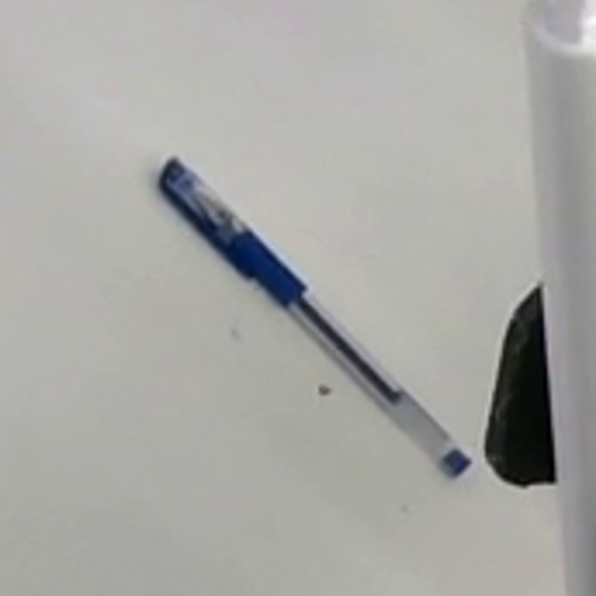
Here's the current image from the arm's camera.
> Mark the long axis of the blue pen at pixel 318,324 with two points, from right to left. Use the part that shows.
465,470 and 161,167
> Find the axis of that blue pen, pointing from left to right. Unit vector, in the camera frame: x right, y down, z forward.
x=0.69, y=0.71, z=-0.13
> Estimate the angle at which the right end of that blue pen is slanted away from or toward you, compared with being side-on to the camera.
toward by 6 deg
